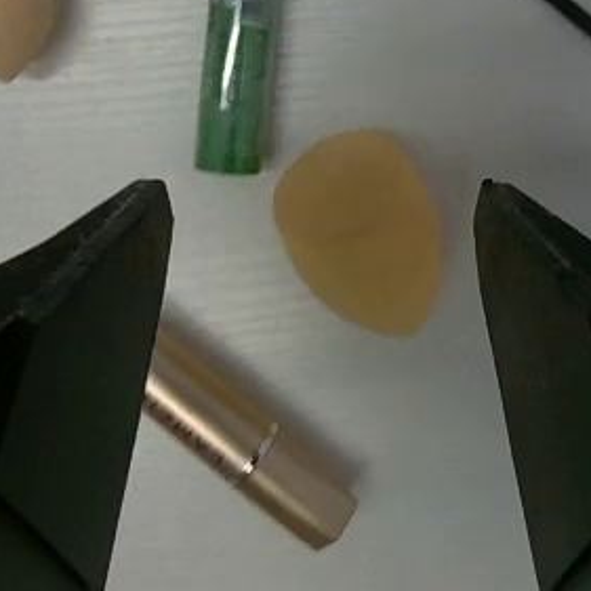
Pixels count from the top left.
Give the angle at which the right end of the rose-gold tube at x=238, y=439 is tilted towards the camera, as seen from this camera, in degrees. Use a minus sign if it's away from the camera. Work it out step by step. Ends: right x=342, y=532; left x=140, y=351
Axis, left to right (right, down, forward): [0.75, 0.65, 0.12]
Result: -10
